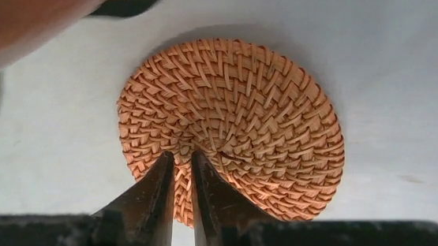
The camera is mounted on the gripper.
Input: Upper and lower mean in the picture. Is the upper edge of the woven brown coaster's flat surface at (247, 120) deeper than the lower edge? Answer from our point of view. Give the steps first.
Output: Normal (right, down, forward): (-0.17, 0.41, -0.89)
Result: no
